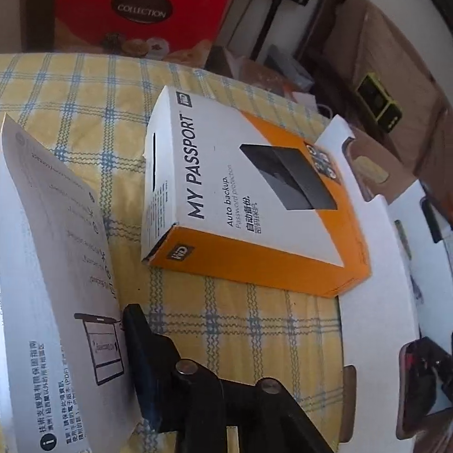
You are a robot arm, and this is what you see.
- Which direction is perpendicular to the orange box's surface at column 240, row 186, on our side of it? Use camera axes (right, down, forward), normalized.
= (0.49, -0.50, -0.72)
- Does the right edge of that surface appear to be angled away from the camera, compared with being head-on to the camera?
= yes
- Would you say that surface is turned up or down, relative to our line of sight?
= up
